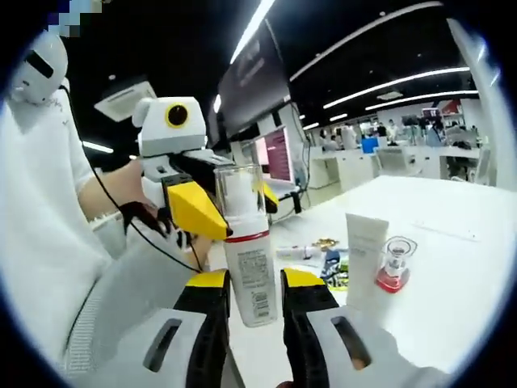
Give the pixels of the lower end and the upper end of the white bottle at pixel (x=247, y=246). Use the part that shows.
(x=259, y=325) and (x=238, y=166)
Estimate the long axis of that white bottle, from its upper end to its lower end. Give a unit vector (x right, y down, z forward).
(0.11, 0.99, 0.07)
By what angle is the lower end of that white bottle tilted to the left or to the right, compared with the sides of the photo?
8° right.
